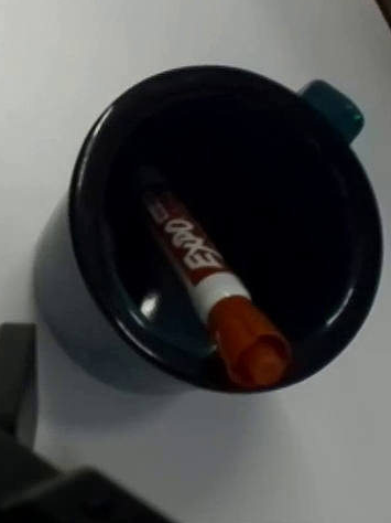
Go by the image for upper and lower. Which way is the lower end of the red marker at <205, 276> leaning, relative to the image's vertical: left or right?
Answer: Right
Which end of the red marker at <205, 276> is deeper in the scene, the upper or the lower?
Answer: Upper
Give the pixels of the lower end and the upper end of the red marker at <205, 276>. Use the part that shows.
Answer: <272, 385> and <140, 171>
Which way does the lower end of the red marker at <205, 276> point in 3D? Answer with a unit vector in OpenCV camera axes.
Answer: [0.34, 0.56, -0.76]
